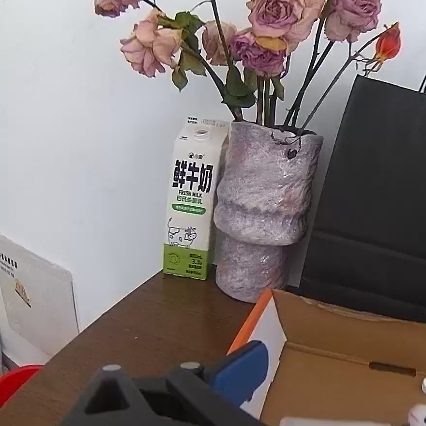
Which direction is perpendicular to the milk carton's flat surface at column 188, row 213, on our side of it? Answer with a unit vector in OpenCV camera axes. (-0.21, 0.25, -0.95)
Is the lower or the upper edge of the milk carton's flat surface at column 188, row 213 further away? lower
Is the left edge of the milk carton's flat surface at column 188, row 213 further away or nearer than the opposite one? further away
